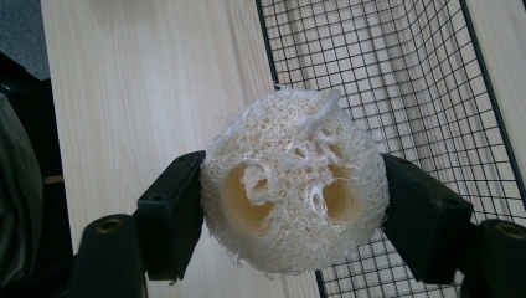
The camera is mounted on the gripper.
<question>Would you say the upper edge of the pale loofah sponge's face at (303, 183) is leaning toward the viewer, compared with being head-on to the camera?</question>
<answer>Yes</answer>
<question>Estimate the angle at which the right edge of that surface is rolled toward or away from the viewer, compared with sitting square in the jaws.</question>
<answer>3° toward the viewer</answer>
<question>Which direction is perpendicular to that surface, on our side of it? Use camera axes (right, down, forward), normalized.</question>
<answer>[-0.04, 0.16, -0.99]</answer>
